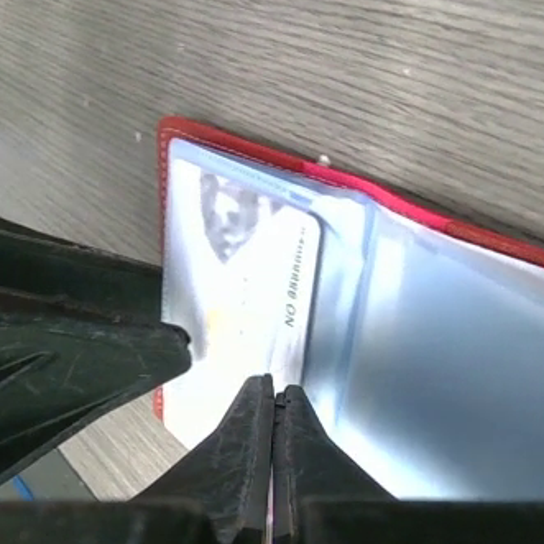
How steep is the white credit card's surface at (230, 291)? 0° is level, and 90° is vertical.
7°
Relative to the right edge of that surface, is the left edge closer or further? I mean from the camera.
further
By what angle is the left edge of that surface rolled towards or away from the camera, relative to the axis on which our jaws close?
40° away from the camera
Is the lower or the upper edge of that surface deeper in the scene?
the lower edge
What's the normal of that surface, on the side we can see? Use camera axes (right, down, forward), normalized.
[-0.66, 0.19, -0.73]
